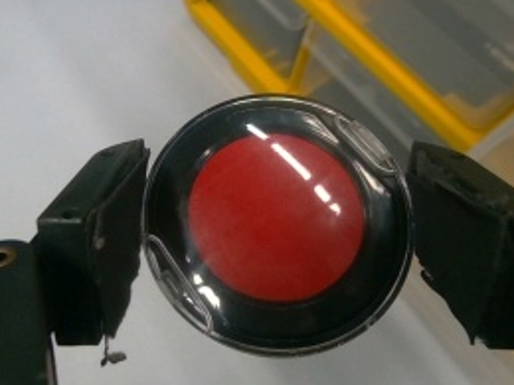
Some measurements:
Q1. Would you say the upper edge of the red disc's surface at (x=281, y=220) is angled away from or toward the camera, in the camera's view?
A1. Away from the camera

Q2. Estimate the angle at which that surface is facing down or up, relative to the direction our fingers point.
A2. 45° up

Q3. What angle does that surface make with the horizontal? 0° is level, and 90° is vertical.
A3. 6°

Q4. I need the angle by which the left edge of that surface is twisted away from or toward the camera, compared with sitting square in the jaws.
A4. 2° away from the camera

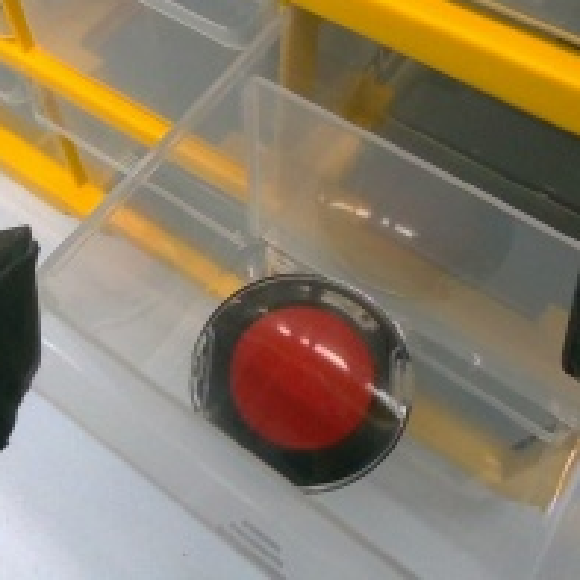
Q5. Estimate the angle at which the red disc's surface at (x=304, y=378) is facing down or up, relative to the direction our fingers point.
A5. 37° up

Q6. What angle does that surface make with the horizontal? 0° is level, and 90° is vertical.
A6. 14°

